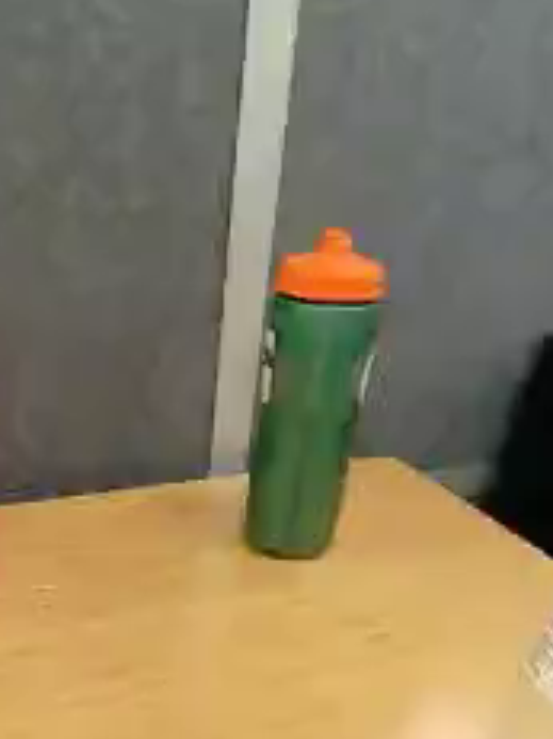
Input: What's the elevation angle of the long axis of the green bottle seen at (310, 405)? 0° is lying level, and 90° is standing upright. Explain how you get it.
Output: Ends: upper (338, 228); lower (286, 557)
Axis, lower to upper (right, down, forward): x=0.10, y=-0.96, z=-0.25
Up: x=0.09, y=-0.96, z=-0.28
Result: 88 deg.
